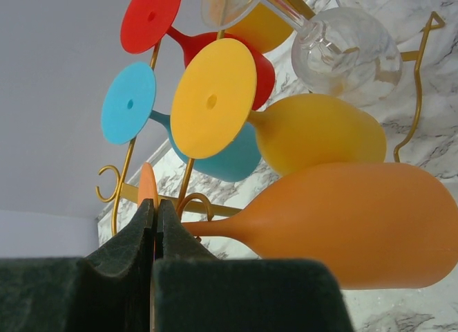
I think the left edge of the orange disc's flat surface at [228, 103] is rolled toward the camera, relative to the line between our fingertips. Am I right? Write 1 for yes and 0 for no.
0
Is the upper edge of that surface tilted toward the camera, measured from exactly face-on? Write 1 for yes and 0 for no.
0
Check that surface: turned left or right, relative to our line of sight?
Left
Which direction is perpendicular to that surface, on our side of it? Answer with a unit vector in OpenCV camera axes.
(-0.61, -0.16, -0.78)
